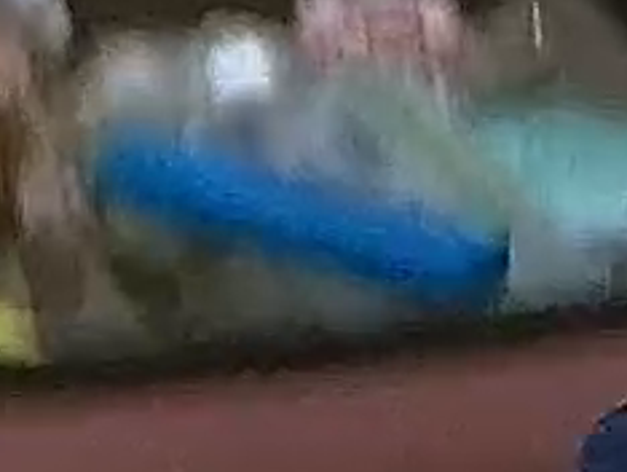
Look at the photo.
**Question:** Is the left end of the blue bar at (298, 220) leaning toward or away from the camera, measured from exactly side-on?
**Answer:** away

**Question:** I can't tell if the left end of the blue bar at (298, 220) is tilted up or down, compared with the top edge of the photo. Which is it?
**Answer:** up

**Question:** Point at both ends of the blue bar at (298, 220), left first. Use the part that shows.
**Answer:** (90, 160) and (506, 278)

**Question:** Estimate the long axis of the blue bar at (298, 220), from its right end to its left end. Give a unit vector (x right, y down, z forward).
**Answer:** (-0.79, -0.23, 0.57)

